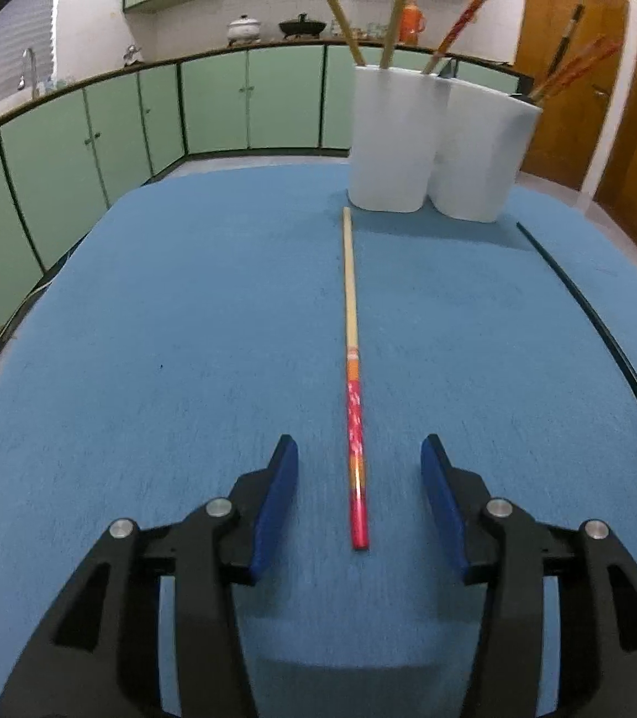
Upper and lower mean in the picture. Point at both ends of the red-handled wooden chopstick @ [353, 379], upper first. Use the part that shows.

[347, 206] and [360, 550]

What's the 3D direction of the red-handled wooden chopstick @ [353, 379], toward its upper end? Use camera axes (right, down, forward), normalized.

(0.03, -0.77, 0.63)

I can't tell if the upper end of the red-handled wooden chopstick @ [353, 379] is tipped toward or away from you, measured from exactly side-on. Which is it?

away

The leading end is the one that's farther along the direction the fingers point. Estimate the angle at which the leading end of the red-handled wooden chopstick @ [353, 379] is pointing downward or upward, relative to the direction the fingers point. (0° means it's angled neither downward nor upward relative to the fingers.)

up by 36 deg

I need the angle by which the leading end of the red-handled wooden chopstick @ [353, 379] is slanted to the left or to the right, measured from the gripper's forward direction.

left by 3 deg

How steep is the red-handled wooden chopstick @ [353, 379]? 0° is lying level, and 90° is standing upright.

0 deg

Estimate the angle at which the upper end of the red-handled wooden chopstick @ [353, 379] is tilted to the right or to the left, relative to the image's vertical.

left by 2 deg

